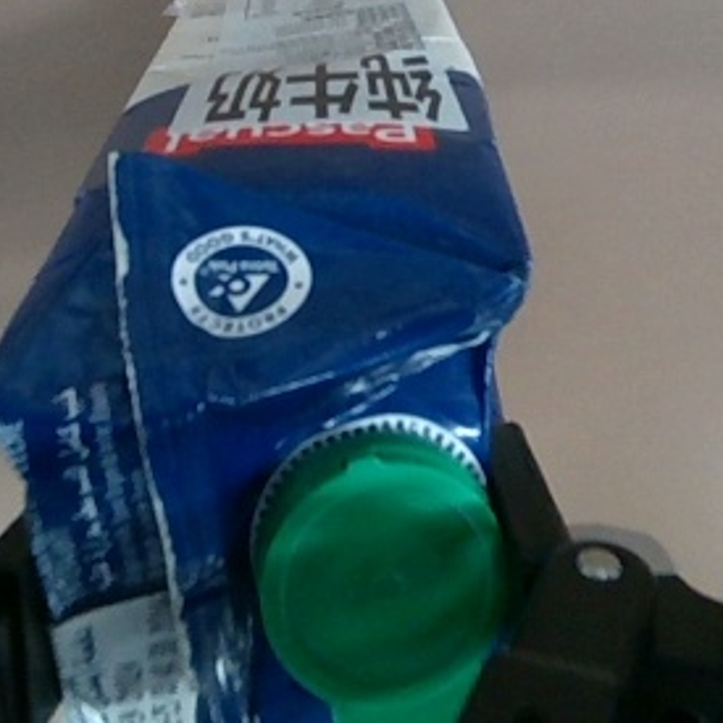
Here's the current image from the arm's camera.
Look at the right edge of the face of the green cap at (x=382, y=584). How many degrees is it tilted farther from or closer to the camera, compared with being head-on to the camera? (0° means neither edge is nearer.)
farther by 5 degrees
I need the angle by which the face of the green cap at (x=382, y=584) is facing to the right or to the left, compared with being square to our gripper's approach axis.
right by 4 degrees
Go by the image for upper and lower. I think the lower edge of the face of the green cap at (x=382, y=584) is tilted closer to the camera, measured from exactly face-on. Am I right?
no
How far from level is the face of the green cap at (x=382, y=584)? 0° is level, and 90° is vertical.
17 degrees
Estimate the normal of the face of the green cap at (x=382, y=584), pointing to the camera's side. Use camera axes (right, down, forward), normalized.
[0.06, 0.31, -0.95]
